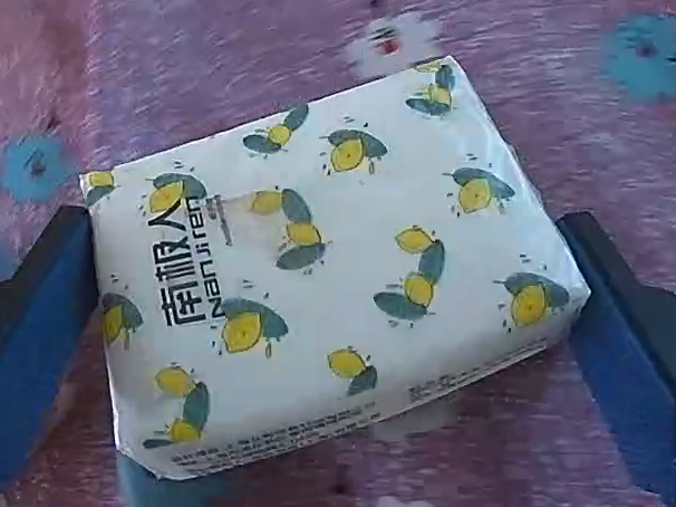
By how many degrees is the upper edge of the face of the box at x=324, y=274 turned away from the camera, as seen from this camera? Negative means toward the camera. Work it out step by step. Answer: Normal (right, down, forward): (-0.10, -0.37, -0.92)
Result: 20
